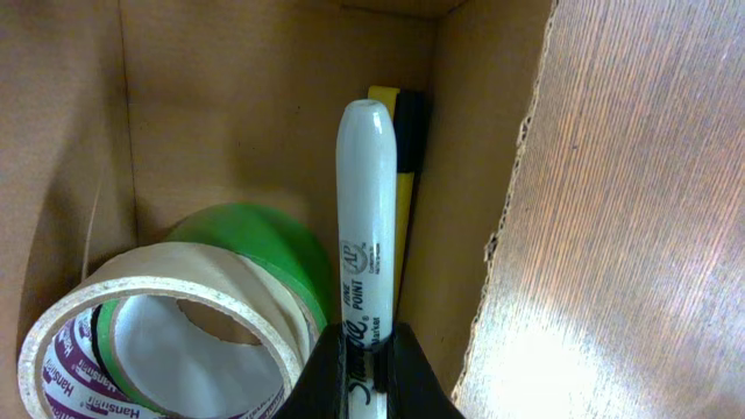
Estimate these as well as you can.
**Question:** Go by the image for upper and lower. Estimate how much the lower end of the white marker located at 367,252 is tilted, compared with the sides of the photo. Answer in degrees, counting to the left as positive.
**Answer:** 0

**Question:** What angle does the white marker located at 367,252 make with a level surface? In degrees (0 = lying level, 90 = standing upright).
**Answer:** 5 degrees.

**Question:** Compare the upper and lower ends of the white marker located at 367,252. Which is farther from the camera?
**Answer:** Lower.

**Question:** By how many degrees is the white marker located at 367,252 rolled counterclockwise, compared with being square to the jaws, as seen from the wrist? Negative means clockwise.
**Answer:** 0

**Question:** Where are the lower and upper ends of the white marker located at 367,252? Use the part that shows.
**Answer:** 366,418 and 368,100

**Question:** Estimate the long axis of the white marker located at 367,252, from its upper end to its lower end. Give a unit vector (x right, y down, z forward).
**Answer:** x=-0.01, y=0.97, z=0.24

